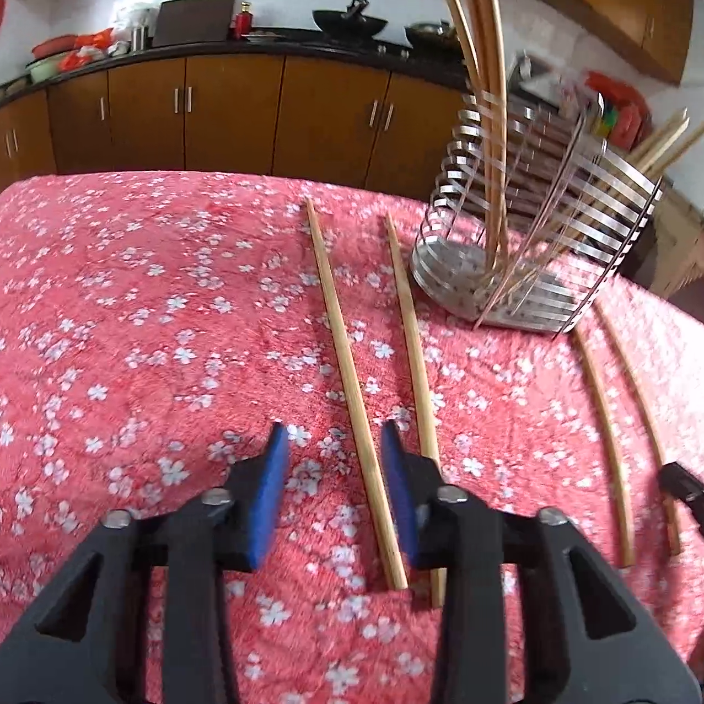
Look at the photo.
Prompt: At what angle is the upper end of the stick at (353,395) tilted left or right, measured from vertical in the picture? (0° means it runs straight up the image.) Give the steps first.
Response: Ends: upper (307,197); lower (397,590)
Result: left by 13°

